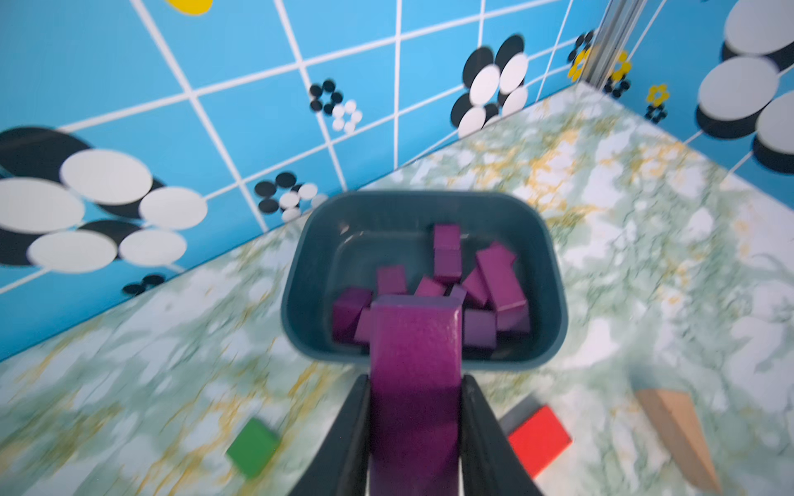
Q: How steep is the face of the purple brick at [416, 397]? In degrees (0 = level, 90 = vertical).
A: 32 degrees
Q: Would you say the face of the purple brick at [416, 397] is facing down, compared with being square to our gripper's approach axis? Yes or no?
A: no
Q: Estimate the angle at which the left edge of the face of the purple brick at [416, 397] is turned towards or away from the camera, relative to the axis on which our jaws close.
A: away by 4 degrees
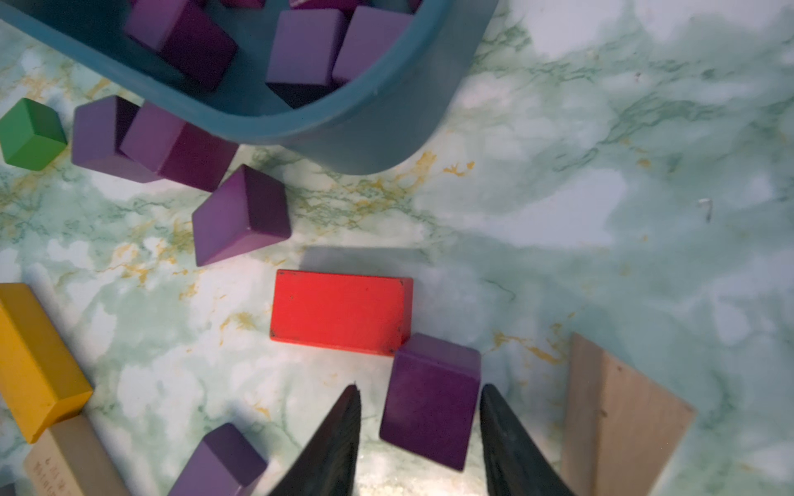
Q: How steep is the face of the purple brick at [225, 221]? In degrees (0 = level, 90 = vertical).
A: 18 degrees
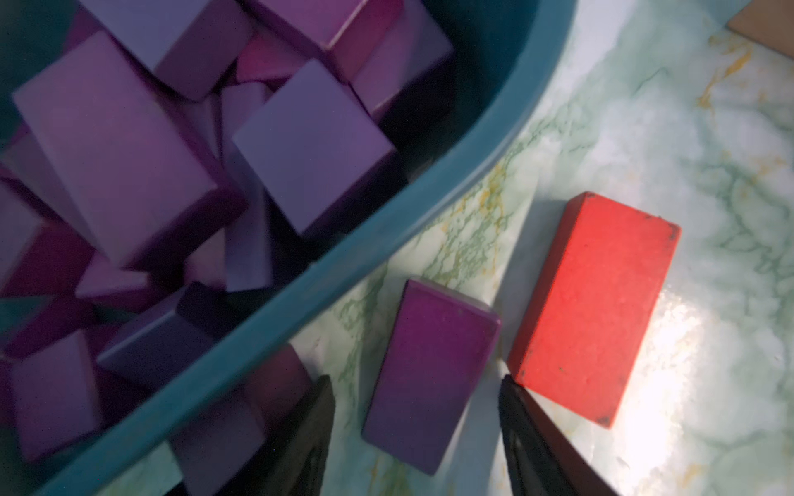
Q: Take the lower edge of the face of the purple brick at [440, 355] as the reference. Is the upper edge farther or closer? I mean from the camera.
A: closer
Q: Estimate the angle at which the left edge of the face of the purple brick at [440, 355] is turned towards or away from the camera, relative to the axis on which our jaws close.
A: away by 9 degrees
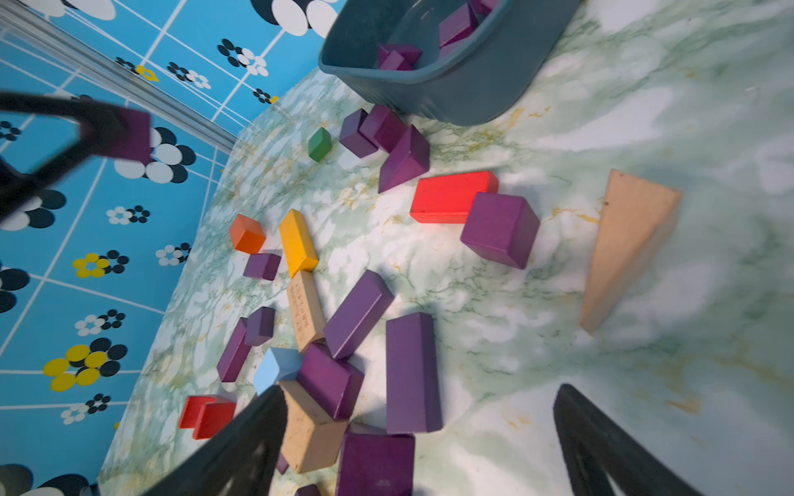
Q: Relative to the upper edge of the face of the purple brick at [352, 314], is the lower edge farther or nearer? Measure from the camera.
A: nearer
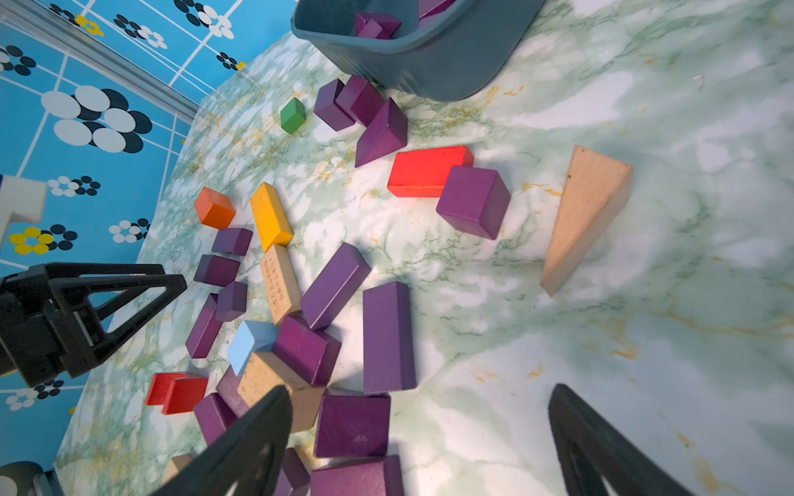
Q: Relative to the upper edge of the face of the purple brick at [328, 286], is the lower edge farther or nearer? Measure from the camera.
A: nearer
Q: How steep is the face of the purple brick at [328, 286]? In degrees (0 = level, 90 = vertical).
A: 2 degrees
